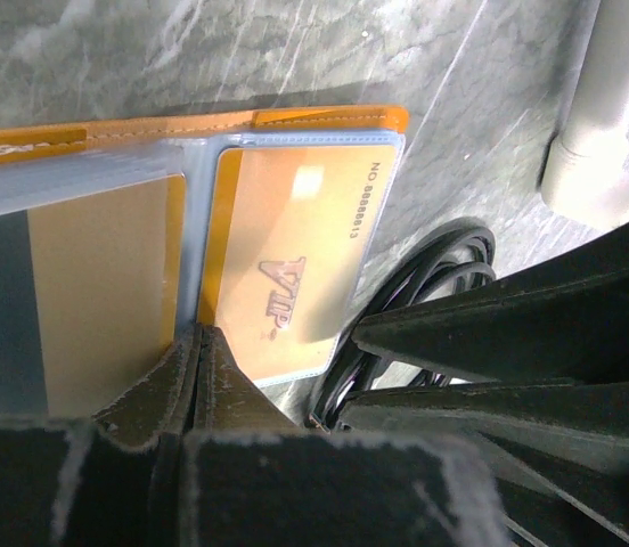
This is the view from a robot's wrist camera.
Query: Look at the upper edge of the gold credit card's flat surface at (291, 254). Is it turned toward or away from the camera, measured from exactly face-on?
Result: Toward.
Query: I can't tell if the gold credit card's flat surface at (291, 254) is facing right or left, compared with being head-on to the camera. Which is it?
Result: Right.
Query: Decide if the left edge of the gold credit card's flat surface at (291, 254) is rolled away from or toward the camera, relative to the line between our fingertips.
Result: Toward.
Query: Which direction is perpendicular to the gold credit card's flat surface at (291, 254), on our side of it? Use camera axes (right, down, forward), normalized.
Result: [0.52, 0.55, -0.65]
